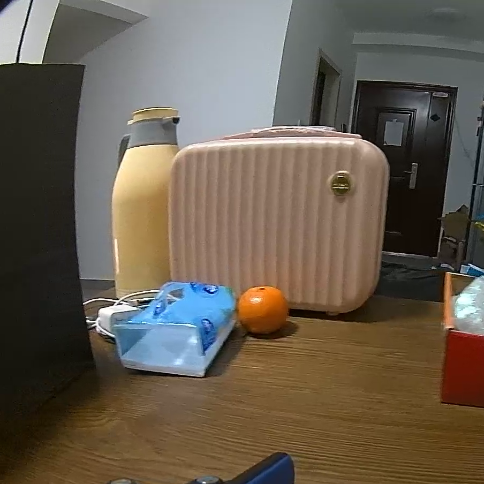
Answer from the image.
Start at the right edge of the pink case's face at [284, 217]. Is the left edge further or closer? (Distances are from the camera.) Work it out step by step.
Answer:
Normal (right, down, forward): (-0.41, 0.16, -0.90)
Result: Further.
